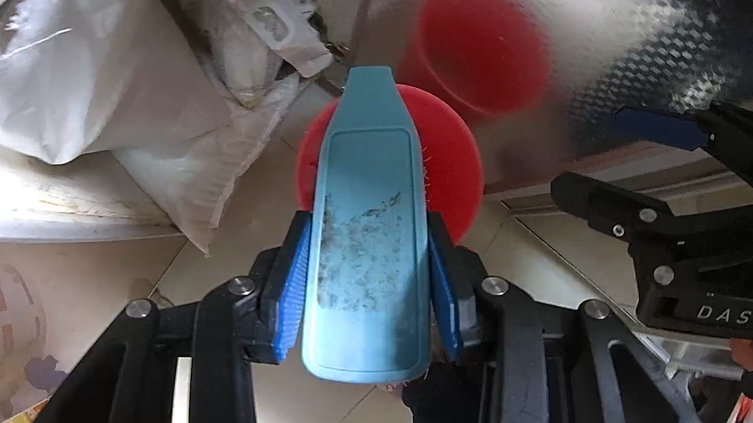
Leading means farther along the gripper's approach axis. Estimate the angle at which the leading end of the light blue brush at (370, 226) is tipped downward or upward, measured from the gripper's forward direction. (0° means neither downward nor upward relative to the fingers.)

upward by 45 deg

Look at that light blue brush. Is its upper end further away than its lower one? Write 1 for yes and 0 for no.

1

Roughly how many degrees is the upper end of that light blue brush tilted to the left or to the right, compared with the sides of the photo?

to the right by 1 deg

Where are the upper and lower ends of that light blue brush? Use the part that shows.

(373, 67) and (365, 382)

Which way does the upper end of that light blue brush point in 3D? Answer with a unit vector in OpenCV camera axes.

(0.02, -0.96, 0.28)

